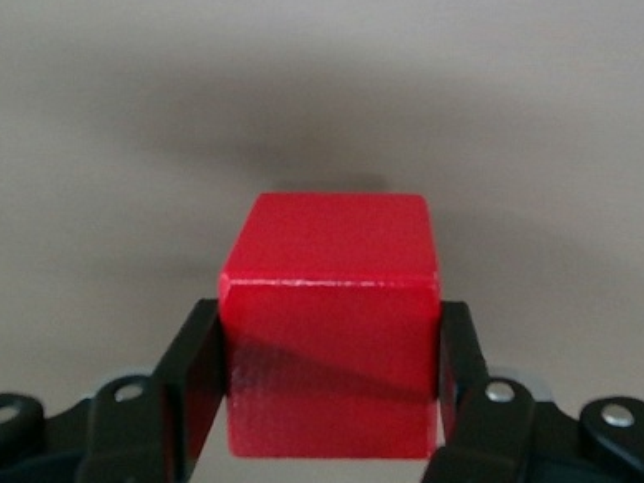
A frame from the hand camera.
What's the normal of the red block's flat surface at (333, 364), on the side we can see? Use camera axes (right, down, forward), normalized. [-0.09, 0.39, -0.91]
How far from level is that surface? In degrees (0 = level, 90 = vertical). 3°
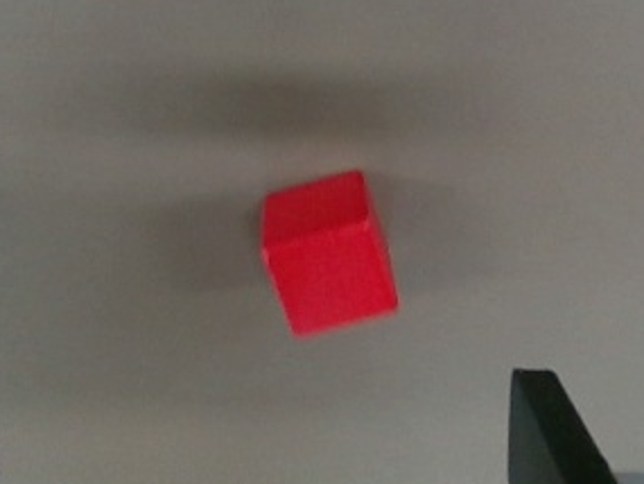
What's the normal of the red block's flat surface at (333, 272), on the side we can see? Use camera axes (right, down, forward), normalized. [0.03, 0.51, -0.86]
